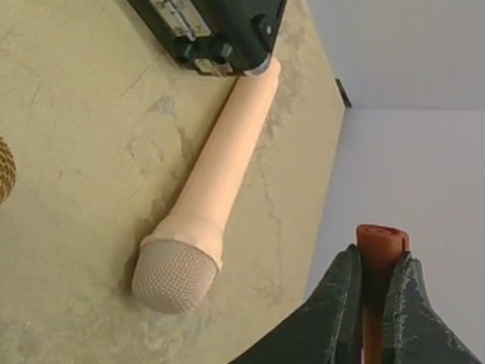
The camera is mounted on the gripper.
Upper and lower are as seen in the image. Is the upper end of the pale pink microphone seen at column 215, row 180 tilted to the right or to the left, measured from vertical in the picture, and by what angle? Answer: 24° right
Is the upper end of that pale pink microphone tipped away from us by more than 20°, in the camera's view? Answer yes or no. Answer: Yes
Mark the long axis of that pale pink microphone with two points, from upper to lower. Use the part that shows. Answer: column 270, row 57 and column 157, row 310
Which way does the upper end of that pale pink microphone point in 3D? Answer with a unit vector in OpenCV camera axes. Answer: (0.27, -0.71, 0.65)
